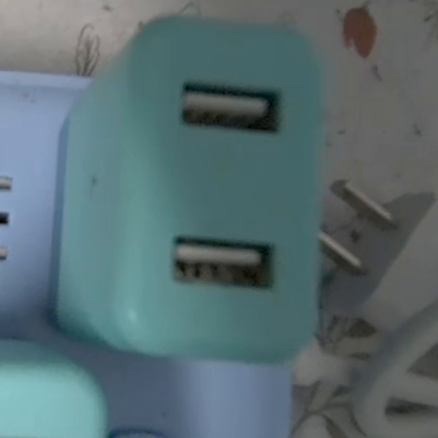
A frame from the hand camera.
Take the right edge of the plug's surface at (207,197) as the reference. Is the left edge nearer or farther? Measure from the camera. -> Nearer.
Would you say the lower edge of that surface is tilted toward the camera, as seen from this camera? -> Yes.
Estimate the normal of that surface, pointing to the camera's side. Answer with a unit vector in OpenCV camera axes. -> [0.39, -0.14, -0.91]
